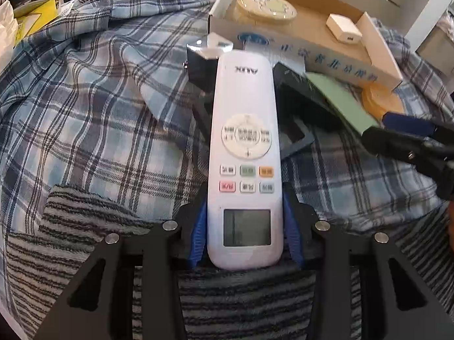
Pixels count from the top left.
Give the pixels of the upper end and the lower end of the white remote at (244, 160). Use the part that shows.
(245, 50) and (243, 269)
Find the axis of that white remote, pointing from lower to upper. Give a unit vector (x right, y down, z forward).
(0.04, -0.97, 0.24)
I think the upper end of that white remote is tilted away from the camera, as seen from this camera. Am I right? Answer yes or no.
Yes
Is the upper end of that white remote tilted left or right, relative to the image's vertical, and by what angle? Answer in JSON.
{"direction": "right", "degrees": 1}
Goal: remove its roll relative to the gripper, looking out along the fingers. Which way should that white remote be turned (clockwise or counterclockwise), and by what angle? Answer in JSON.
{"turn": "none", "degrees": 0}
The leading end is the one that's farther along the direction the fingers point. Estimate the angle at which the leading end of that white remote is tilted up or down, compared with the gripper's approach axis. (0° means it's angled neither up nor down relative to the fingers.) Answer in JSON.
{"direction": "up", "degrees": 51}
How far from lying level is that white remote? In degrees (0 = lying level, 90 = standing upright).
5°
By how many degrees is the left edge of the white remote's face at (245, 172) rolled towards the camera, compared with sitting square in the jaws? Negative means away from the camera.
8
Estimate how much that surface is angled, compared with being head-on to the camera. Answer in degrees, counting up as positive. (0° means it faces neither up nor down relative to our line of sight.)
14
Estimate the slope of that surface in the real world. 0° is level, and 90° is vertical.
5°
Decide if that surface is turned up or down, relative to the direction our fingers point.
Up
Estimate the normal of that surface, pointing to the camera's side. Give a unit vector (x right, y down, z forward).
(0.06, -0.24, -0.97)
